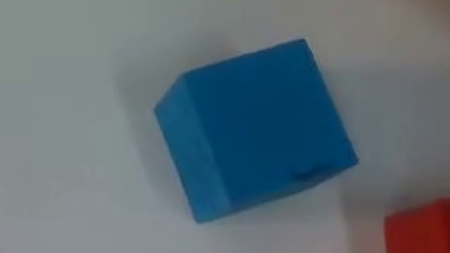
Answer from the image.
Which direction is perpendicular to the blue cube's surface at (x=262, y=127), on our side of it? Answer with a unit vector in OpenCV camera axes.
[0.24, -0.26, -0.93]
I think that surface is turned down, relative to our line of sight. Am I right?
nope
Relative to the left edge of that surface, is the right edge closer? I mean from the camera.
nope
